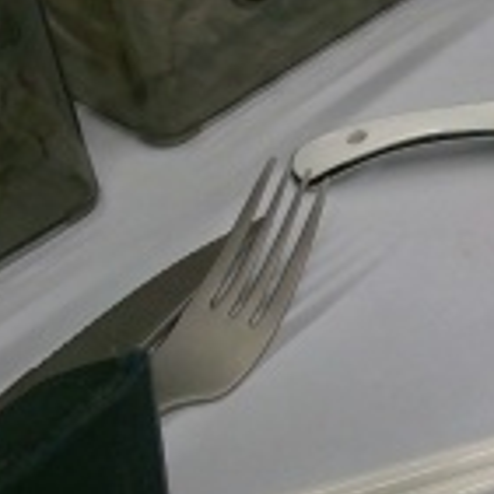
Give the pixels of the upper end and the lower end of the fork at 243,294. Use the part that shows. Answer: 318,180 and 166,413
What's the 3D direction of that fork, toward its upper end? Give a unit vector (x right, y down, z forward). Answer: (0.44, -0.65, 0.61)
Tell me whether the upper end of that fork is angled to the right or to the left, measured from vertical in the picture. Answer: Right
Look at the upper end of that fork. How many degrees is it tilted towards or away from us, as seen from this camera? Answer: Away by 36 degrees
